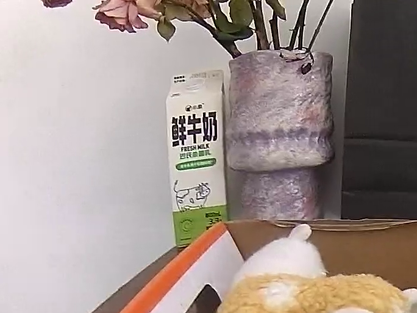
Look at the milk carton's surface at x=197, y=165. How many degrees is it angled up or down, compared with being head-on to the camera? 3° down
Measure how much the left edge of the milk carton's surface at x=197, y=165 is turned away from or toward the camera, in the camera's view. 7° away
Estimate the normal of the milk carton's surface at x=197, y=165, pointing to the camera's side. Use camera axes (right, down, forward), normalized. [-0.11, 0.03, -0.99]
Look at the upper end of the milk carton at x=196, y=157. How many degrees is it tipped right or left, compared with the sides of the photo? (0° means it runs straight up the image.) 3° left
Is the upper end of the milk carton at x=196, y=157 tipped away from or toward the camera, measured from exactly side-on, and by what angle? 1° toward
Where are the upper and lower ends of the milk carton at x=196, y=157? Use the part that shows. x=194, y=71 and x=203, y=243
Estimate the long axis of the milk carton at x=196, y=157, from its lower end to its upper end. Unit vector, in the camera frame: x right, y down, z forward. [-0.10, -1.00, -0.01]
